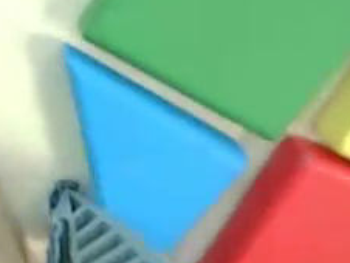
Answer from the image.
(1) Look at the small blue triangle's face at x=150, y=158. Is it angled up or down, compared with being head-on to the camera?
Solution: down
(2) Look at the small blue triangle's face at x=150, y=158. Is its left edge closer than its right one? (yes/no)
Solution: yes
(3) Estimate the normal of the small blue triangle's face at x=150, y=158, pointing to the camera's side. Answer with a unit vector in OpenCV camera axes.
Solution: x=0.19, y=0.50, z=-0.85
